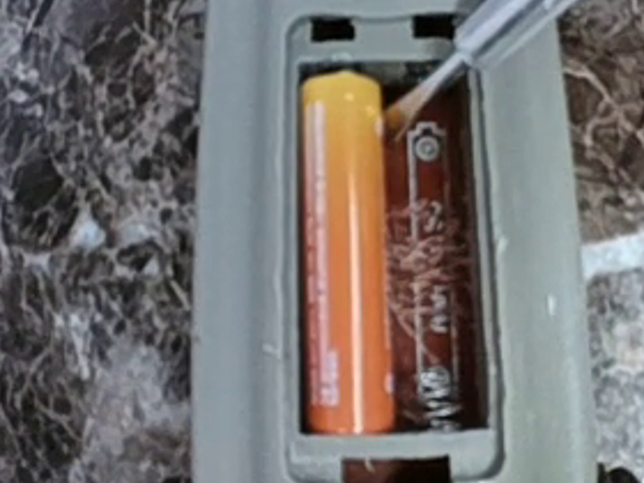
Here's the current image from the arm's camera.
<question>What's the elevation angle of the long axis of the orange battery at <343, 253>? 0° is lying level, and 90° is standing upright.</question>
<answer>3°.</answer>
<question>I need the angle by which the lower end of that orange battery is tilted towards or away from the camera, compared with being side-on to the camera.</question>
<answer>7° towards.</answer>
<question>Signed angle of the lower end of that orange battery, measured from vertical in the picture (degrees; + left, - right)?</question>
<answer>-2</answer>
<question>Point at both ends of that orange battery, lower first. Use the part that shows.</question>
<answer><351, 434> and <337, 72></answer>
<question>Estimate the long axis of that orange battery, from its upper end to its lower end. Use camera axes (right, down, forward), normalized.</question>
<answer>(0.03, 0.99, -0.13)</answer>
